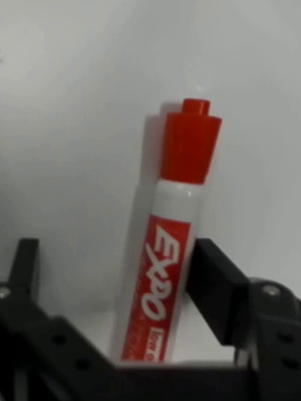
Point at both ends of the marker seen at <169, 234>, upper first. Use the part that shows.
<198, 99> and <141, 369>

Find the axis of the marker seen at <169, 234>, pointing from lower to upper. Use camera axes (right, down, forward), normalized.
[0.18, -0.97, -0.14]

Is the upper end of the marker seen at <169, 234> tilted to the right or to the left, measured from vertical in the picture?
right

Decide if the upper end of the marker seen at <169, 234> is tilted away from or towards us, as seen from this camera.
towards

